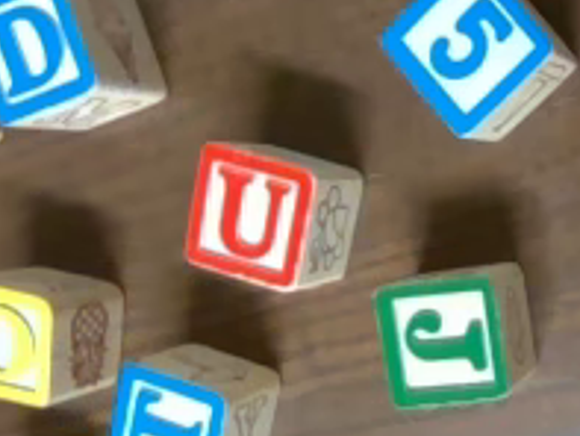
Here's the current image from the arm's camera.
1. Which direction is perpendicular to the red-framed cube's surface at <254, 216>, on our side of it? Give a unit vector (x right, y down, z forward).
[-0.45, 0.06, -0.89]
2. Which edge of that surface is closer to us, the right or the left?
The right edge
